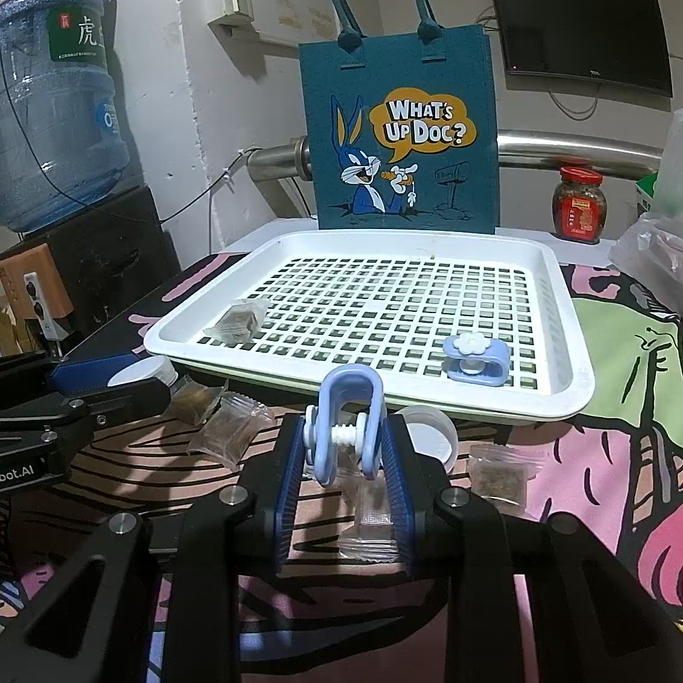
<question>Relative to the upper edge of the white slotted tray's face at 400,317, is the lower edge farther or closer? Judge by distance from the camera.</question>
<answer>closer</answer>
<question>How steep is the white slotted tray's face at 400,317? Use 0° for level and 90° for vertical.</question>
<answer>1°</answer>
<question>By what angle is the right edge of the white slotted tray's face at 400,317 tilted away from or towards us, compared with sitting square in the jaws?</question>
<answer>7° towards</answer>
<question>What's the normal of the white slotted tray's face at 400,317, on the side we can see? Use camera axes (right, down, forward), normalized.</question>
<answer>x=-0.12, y=-0.83, z=-0.55</answer>
